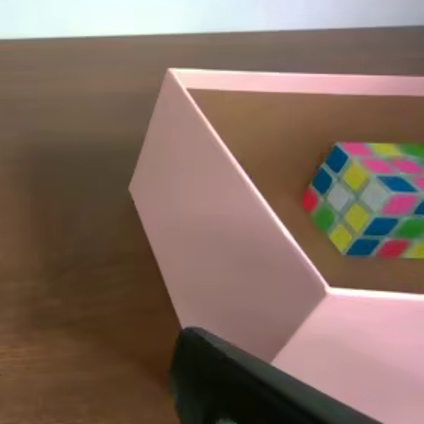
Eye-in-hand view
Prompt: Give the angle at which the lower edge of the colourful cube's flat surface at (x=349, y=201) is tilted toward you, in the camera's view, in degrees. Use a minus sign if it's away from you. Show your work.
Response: Normal (right, down, forward): [-0.87, 0.03, -0.49]
Result: -2

